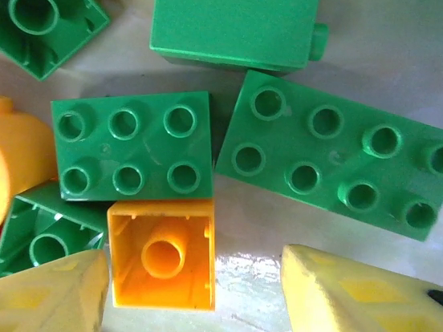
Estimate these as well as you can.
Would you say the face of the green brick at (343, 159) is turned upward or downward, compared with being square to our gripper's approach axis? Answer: Upward
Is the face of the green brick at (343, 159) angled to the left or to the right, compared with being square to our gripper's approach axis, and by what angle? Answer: 5 degrees to the left
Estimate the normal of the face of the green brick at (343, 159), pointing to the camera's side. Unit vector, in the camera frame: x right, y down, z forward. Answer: (0.01, 0.20, -0.98)
